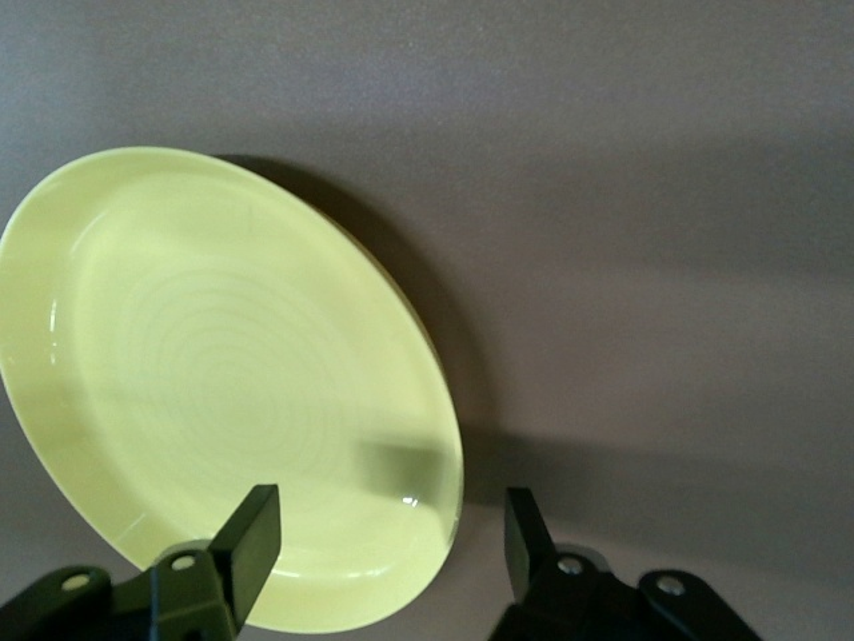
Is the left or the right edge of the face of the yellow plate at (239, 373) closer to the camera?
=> right
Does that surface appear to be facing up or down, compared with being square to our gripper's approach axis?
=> down
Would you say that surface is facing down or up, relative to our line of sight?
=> down
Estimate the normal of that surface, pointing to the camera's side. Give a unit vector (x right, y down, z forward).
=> [-0.30, 0.34, -0.89]
